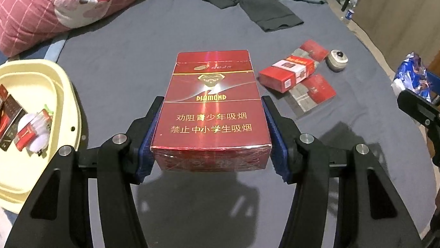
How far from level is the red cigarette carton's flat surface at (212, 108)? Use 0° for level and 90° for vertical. 18 degrees.
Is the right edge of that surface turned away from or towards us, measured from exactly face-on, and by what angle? 5 degrees towards.
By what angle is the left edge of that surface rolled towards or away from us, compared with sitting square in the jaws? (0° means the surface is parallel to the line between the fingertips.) 4 degrees away.
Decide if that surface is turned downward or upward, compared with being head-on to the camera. Up.
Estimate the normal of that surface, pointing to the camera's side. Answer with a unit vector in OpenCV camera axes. [-0.04, -0.64, -0.76]
